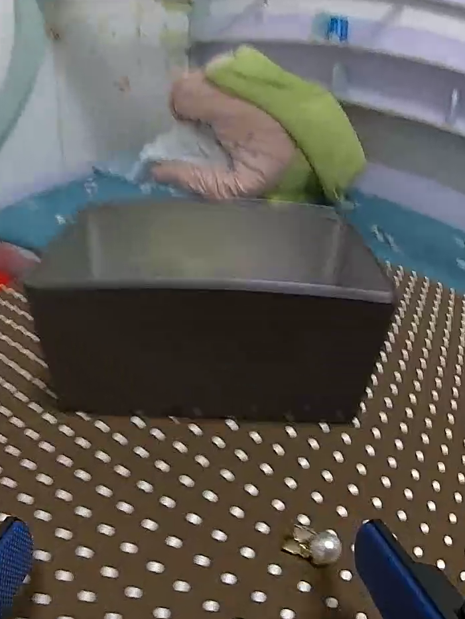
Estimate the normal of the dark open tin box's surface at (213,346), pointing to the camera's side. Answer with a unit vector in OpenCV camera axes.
x=0.01, y=0.54, z=-0.84

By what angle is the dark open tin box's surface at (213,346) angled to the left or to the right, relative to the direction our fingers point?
Left by 4 degrees

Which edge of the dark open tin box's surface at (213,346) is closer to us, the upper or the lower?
Upper

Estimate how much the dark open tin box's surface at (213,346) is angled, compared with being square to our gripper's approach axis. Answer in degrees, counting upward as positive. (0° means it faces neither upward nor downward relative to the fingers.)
-31

